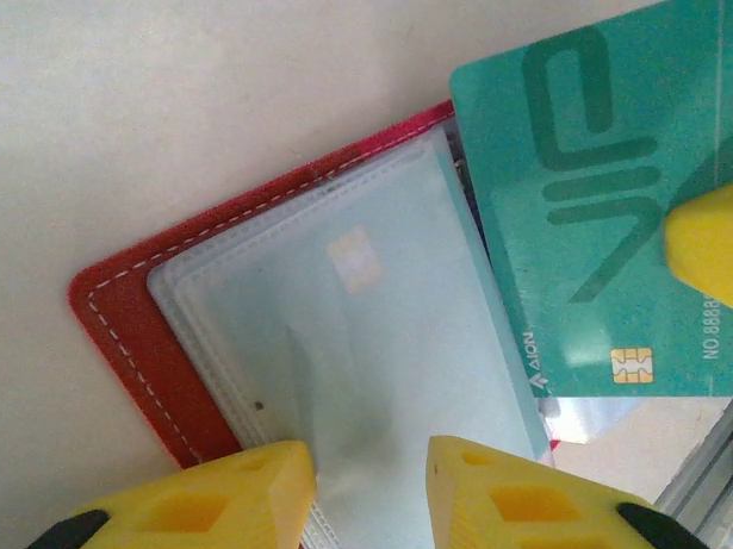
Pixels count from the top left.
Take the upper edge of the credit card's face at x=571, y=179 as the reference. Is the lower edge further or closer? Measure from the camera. further
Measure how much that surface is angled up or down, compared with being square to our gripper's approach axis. 8° down
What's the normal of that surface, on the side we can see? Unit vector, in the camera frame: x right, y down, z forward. (-0.38, 0.49, -0.78)
